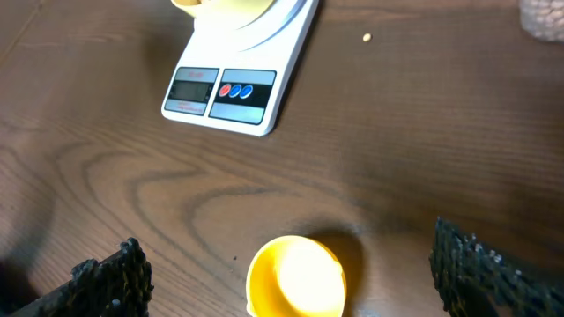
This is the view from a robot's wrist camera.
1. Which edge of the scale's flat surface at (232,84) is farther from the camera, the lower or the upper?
the upper edge
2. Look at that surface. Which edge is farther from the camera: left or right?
the left edge
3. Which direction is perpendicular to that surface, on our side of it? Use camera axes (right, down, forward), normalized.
(-0.45, -0.26, -0.86)
